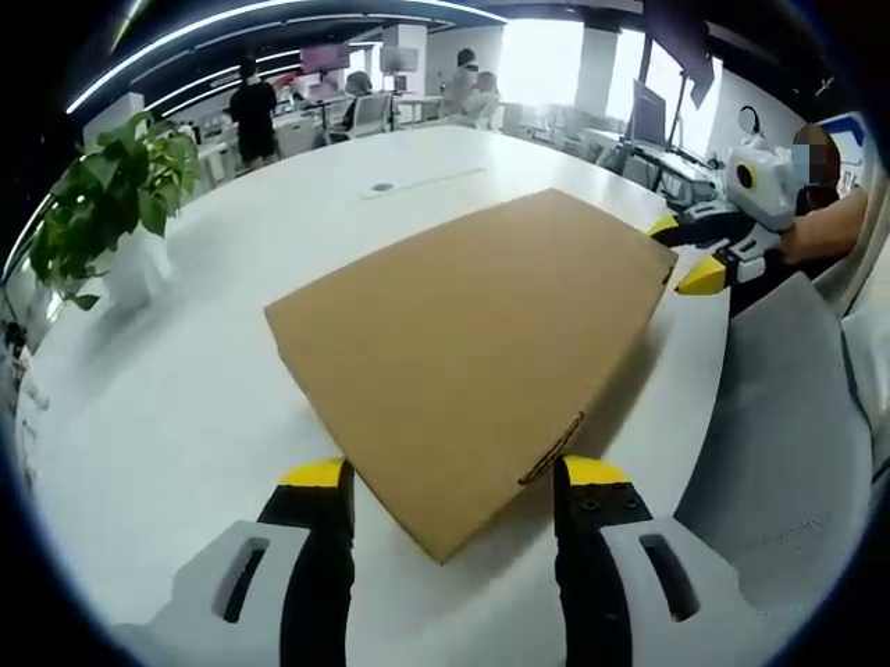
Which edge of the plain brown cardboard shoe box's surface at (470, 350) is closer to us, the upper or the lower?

Lower

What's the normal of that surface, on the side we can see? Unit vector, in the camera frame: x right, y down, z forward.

[0.02, -0.65, -0.76]

